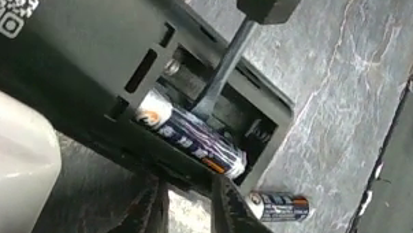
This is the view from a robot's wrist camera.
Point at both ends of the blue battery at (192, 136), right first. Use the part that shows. (244, 170) and (140, 103)
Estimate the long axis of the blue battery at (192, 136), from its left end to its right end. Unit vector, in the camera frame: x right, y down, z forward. x=0.60, y=0.42, z=0.68
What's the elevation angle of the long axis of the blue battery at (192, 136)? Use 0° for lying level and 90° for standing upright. 1 degree
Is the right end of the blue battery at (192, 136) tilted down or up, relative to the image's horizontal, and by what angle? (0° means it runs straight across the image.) 33 degrees down
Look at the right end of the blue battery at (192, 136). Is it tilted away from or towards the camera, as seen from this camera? Away
